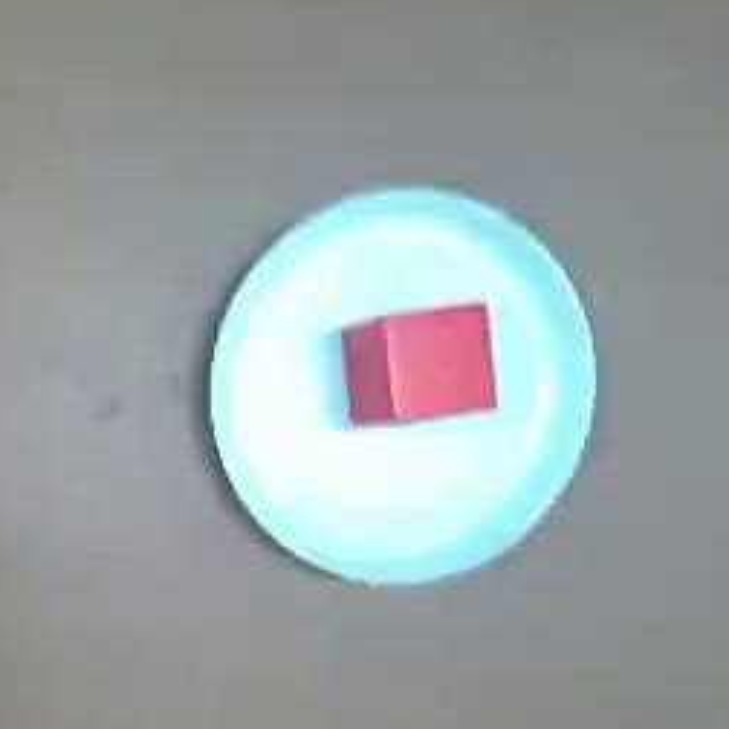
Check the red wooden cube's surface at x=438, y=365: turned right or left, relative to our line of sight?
right
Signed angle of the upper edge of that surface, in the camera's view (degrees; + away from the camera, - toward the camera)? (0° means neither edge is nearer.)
5
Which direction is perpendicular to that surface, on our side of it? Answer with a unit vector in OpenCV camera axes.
(0.33, -0.08, -0.94)
